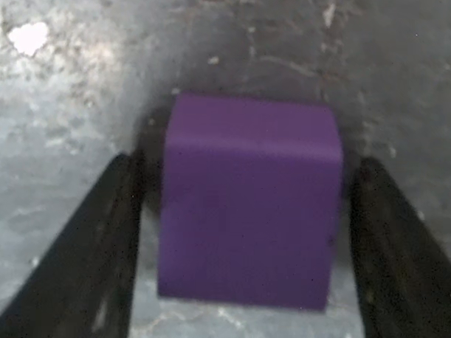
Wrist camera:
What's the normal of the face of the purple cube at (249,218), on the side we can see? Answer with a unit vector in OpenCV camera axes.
(-0.07, 0.54, -0.84)

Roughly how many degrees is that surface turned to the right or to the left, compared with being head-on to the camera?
2 degrees to the left

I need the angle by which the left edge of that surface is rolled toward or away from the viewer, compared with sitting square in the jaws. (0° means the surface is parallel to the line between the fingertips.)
2 degrees away from the viewer

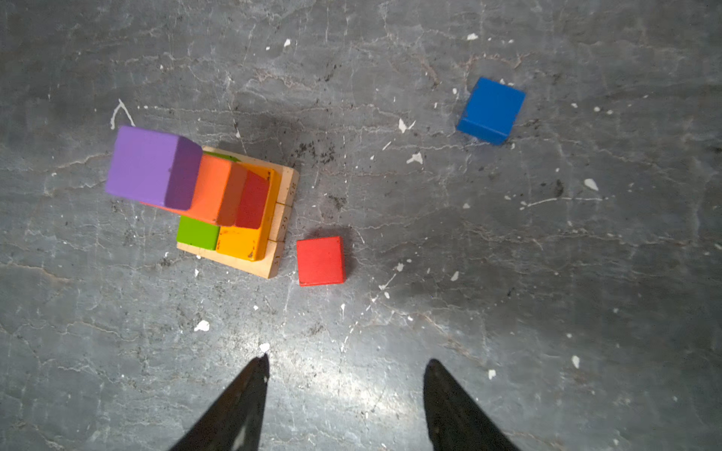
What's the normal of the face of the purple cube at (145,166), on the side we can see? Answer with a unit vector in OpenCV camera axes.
(-0.06, -0.07, -1.00)

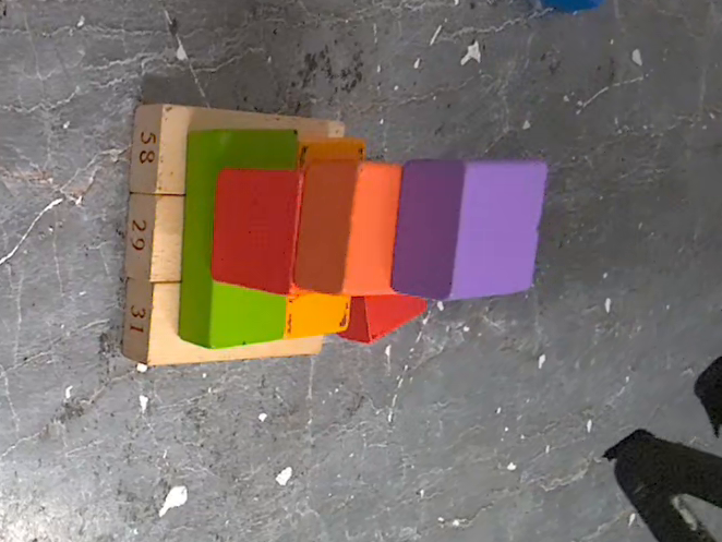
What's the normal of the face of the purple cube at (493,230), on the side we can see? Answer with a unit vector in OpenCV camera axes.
(0.79, 0.12, -0.60)

